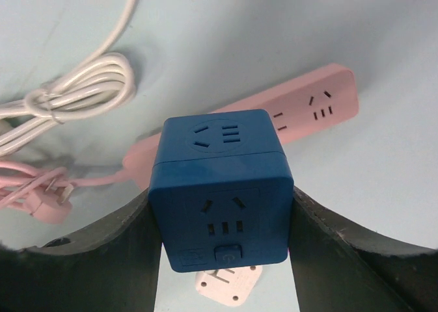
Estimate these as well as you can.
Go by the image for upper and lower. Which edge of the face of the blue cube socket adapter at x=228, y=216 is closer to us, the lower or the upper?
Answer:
upper
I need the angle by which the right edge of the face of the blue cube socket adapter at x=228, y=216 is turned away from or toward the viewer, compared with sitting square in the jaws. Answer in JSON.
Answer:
{"direction": "away", "degrees": 3}
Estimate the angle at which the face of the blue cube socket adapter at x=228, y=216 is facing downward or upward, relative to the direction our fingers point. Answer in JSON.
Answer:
{"direction": "up", "degrees": 18}
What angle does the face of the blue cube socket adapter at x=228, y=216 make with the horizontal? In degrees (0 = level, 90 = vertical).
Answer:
21°
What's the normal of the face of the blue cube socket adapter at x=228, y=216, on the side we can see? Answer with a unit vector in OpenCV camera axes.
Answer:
x=0.03, y=0.54, z=-0.84
